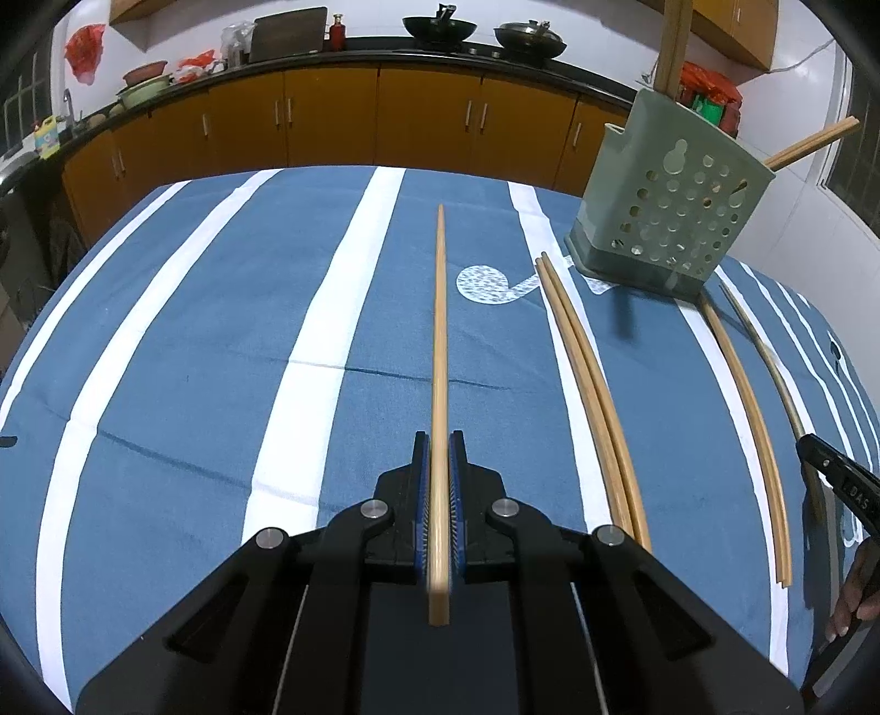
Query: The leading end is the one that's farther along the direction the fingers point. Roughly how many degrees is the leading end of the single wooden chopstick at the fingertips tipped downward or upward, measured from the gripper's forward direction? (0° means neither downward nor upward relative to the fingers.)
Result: Up by 30°.
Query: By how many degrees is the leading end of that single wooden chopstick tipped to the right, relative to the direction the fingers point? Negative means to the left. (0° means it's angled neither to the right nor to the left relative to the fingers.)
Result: 1
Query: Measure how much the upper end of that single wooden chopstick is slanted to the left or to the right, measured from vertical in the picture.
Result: 0°.
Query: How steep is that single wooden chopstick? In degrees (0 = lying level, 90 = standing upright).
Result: 6°.
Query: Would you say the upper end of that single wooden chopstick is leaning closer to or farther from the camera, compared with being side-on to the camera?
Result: Farther.
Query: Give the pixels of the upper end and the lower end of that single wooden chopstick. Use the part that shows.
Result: x=440, y=205 and x=439, y=626
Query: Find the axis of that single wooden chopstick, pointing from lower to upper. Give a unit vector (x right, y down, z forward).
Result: [0.00, -0.72, 0.70]
